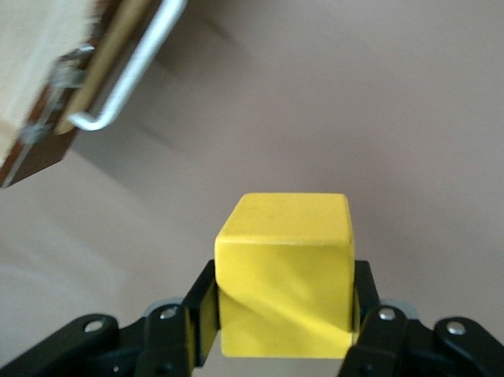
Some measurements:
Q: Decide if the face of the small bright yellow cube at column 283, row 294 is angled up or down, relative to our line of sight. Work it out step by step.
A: Normal (right, down, forward): x=-0.16, y=0.28, z=-0.95
Result: Down.
